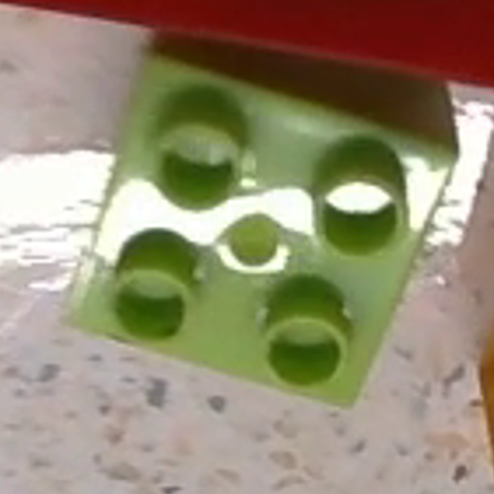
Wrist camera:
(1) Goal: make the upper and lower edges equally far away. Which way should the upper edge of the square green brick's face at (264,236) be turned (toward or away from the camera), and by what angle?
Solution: Turn it 26 deg away from the camera
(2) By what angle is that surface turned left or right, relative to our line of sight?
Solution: 5 deg left
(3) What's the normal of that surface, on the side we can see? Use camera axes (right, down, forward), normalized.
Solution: [-0.08, 0.45, -0.89]
